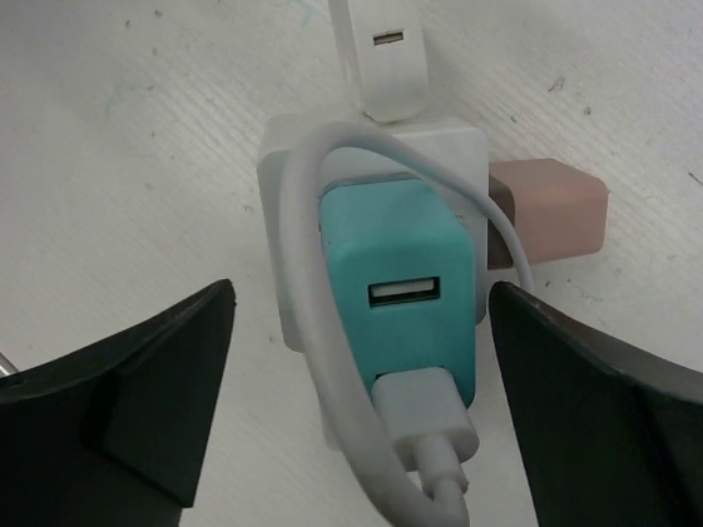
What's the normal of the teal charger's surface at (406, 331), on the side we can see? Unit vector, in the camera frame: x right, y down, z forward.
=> [0.09, 0.30, -0.95]
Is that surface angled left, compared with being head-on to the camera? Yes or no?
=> no
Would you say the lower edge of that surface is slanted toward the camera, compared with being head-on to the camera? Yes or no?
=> no
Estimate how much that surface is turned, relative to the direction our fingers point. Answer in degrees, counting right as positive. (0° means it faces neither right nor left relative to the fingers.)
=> 8
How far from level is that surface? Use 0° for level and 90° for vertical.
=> 19 degrees
